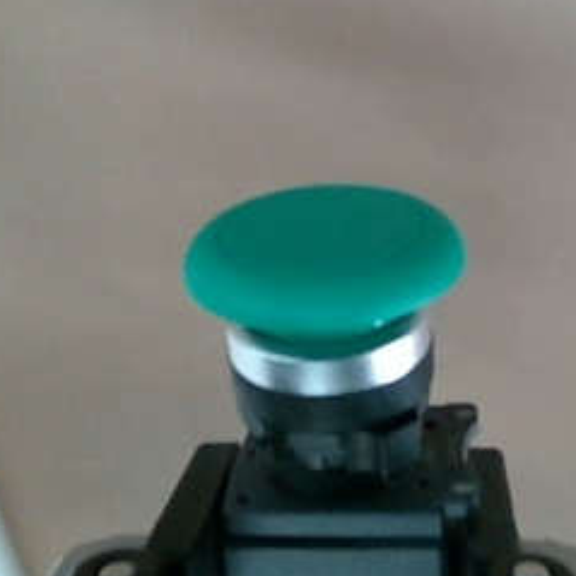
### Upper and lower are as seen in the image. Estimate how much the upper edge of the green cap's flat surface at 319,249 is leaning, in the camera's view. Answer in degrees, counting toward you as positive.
-57

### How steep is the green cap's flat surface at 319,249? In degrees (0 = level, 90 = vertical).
81°

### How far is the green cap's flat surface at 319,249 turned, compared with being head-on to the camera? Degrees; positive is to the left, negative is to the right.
3

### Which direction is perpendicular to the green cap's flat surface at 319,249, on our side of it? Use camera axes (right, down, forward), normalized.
[-0.04, -0.82, -0.57]

